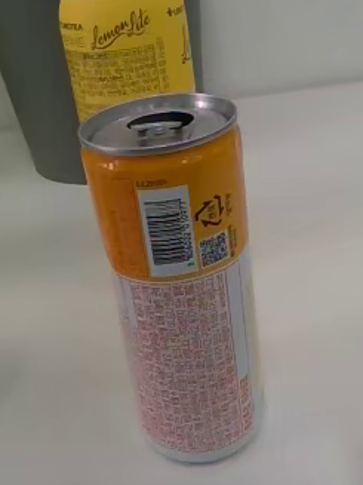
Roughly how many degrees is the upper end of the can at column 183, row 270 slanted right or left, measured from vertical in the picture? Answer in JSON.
{"direction": "left", "degrees": 8}
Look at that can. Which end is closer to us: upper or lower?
upper
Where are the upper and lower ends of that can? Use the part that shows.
column 159, row 96 and column 211, row 460
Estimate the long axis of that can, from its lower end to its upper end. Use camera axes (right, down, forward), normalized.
x=-0.12, y=-0.85, z=-0.51
